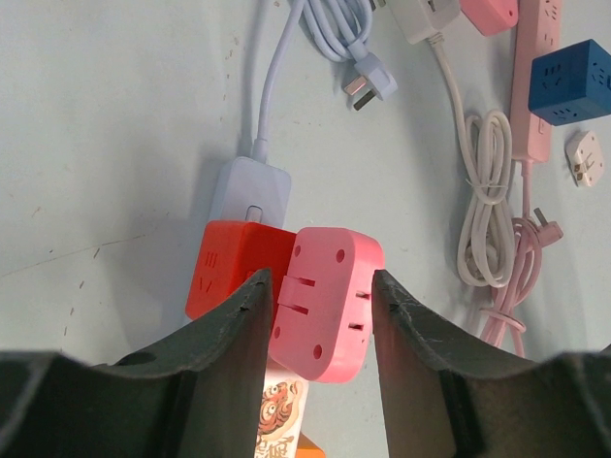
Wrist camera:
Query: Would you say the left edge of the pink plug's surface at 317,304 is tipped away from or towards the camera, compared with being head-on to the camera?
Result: away
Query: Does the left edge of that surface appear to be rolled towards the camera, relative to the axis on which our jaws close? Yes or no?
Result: no
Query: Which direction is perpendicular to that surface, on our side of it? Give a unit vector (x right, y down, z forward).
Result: [-0.80, -0.26, -0.54]
